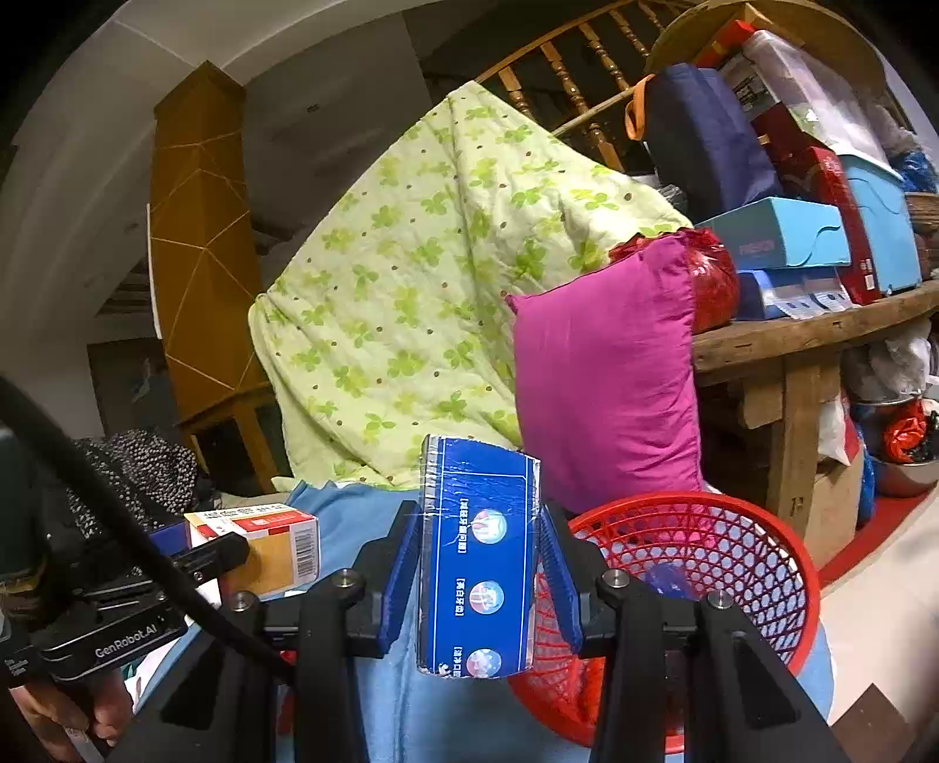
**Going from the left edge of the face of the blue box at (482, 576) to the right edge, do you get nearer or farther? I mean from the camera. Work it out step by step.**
Normal (right, down, forward): [0.19, -0.44, -0.88]
Result: Farther

